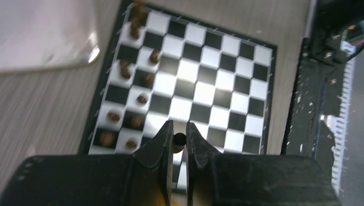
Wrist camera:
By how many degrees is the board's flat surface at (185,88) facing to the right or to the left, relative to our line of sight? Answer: 14° right
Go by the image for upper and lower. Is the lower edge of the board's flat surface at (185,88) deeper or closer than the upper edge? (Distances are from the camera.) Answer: closer
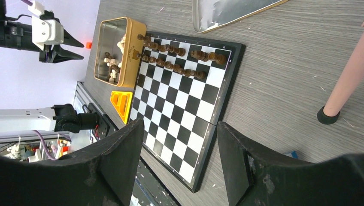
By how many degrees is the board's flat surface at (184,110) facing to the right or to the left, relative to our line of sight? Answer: 43° left
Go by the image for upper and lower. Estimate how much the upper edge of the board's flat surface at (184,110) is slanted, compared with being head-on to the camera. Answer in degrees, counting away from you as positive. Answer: 0
